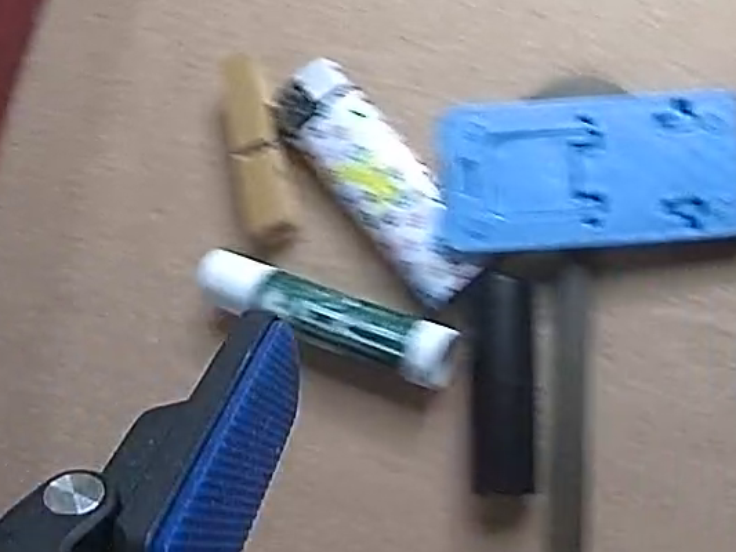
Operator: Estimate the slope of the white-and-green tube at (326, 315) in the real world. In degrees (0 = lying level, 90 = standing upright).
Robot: 1°
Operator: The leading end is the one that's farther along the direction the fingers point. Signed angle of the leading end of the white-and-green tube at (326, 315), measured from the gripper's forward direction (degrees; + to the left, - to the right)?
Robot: 68
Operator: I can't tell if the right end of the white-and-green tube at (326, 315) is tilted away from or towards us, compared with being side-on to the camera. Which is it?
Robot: towards us
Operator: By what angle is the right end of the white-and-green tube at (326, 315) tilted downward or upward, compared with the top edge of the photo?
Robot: downward by 21°
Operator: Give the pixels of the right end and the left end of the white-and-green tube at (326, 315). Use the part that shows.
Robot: (455, 363) and (198, 263)
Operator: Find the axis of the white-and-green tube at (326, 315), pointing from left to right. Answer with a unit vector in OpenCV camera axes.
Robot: x=0.86, y=0.30, z=-0.42
